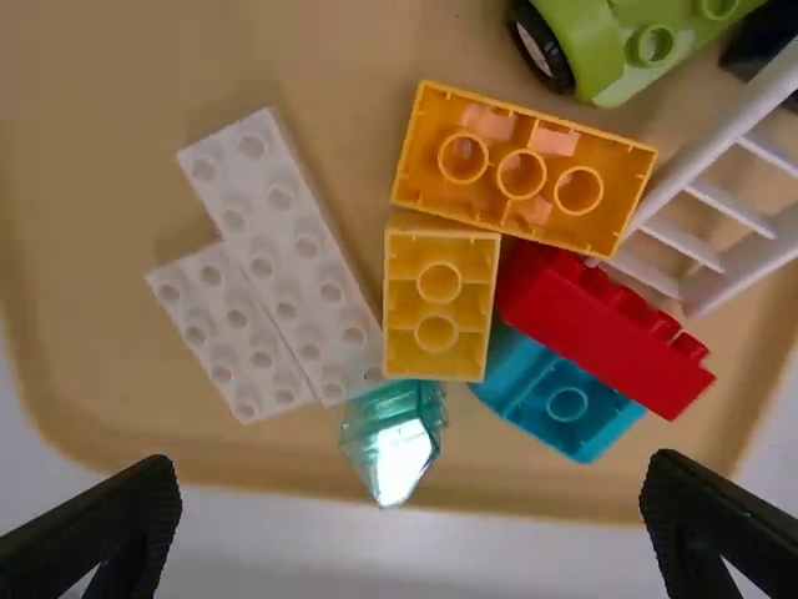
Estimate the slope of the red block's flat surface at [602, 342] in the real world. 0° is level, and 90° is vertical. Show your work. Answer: Normal (right, down, forward): x=-0.25, y=0.46, z=-0.85
Up: x=-0.06, y=0.39, z=-0.92
Result: 12°
